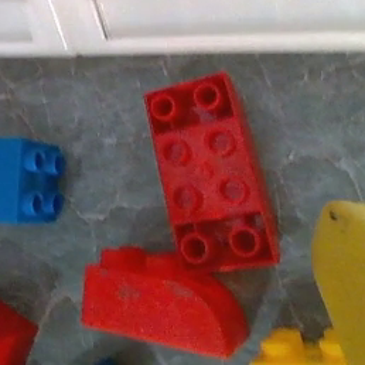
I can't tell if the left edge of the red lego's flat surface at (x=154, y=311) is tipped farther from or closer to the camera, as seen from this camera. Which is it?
farther
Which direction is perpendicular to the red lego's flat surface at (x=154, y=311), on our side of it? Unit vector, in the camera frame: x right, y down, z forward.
x=-0.28, y=-0.04, z=-0.96
